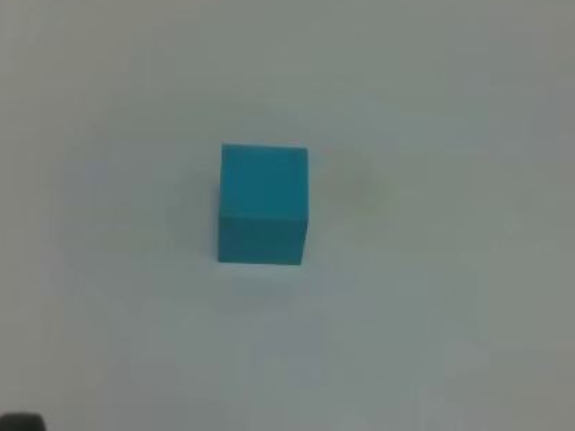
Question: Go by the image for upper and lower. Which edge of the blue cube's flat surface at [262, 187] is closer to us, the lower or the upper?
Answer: lower

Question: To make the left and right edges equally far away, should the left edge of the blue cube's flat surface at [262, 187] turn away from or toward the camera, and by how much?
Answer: turn it away from the camera by 3 degrees

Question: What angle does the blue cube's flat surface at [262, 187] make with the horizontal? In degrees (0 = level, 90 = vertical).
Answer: 2 degrees

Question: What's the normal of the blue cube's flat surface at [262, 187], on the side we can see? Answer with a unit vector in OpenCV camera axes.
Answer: [0.06, -0.57, -0.82]

